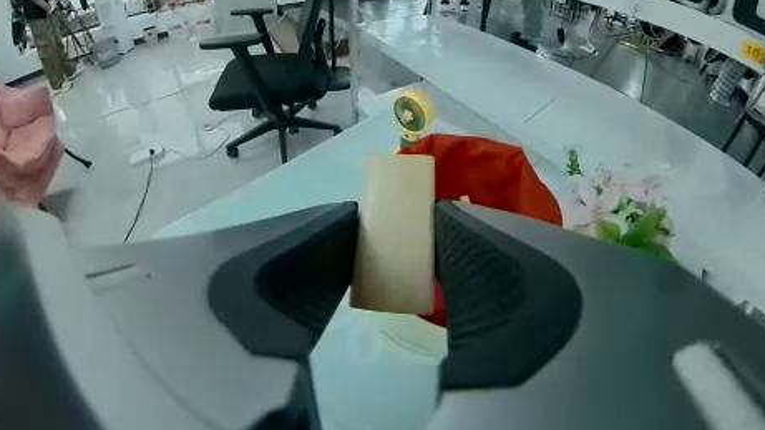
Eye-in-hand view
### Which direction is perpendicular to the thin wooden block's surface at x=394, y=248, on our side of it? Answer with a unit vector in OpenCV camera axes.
[-0.07, -0.02, -1.00]

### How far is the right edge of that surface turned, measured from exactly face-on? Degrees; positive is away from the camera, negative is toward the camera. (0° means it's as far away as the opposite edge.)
-2

